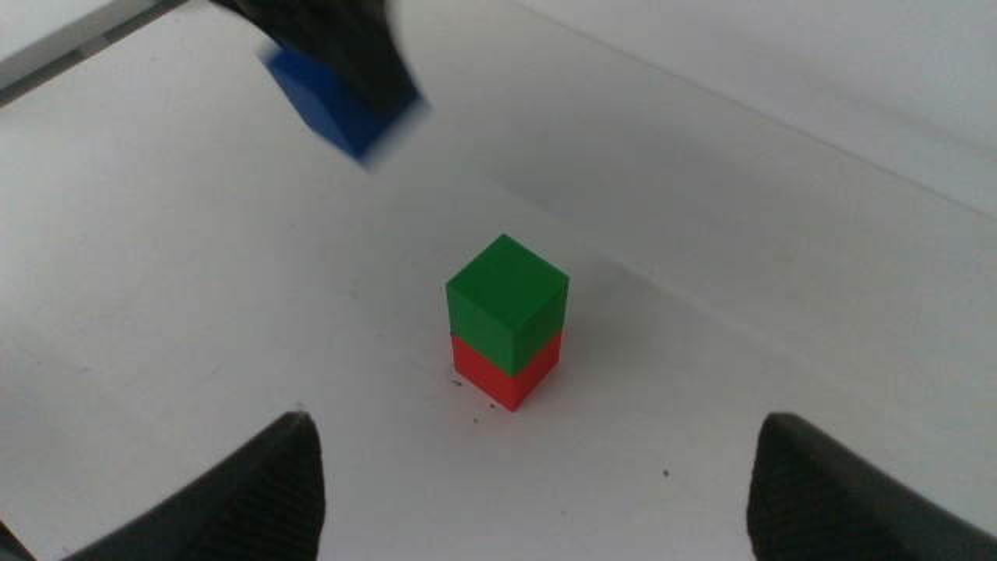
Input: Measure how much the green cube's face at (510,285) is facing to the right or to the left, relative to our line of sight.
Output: Right by 2°.
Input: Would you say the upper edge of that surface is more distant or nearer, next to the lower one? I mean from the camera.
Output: More distant.
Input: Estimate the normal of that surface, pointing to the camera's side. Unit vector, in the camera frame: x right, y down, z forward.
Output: (0.01, -0.57, -0.82)
